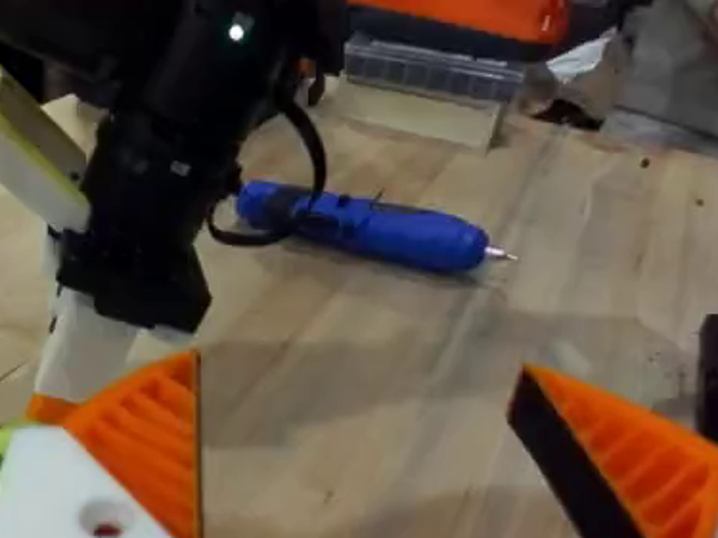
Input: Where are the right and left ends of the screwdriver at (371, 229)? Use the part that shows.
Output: (514, 262) and (238, 198)
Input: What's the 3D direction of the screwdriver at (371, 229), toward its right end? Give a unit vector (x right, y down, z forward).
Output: (0.95, 0.26, -0.18)
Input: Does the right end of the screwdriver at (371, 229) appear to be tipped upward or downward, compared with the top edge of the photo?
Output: down
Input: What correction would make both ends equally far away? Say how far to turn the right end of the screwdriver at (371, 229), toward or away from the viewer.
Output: turn it away from the viewer by 10°
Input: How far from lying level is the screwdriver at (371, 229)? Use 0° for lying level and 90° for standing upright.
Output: 2°
